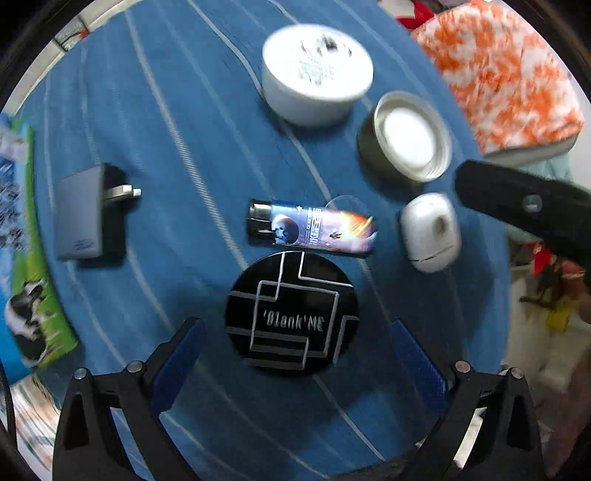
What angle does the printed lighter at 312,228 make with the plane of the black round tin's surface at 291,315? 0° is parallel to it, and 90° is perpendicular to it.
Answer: 1°
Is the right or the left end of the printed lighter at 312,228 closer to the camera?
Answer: the left end
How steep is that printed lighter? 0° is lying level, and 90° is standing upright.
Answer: 1°
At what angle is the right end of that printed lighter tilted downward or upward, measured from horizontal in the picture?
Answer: 9° downward
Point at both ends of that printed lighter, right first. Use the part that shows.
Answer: 376,239 and 247,218
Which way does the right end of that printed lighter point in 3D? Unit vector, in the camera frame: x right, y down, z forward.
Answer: x=0.98, y=0.14, z=0.15
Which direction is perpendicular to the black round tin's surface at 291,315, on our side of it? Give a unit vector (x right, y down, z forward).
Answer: x=0.13, y=0.03, z=-0.99
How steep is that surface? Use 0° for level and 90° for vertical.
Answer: 0°
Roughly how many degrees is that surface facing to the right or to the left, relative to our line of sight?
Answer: 7° to the right
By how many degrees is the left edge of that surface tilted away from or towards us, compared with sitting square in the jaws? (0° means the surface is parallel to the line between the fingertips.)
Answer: 7° towards us
